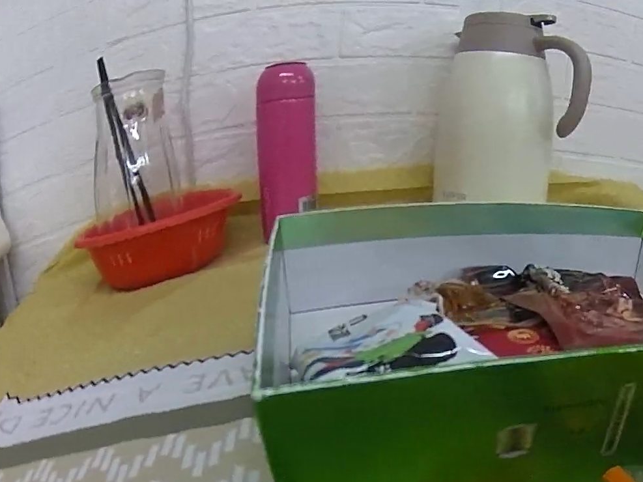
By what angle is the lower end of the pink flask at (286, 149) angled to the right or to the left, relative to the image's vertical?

To the right by 1 degree.

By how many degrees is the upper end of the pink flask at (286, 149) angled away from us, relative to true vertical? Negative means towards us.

3

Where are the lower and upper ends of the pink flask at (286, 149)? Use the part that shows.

(289, 237) and (287, 62)

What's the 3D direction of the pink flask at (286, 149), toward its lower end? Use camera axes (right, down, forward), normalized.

x=0.07, y=0.98, z=0.21

